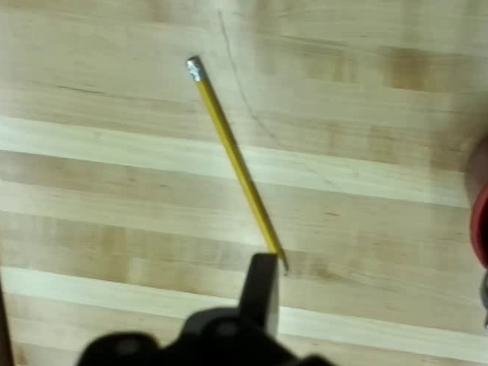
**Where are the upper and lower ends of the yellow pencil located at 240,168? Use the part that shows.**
191,57 and 286,272

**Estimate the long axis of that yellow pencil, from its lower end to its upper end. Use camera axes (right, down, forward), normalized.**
x=-0.39, y=-0.89, z=-0.24

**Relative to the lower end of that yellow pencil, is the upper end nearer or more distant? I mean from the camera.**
Nearer.

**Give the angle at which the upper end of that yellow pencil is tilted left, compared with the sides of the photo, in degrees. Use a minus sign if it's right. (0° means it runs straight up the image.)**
24

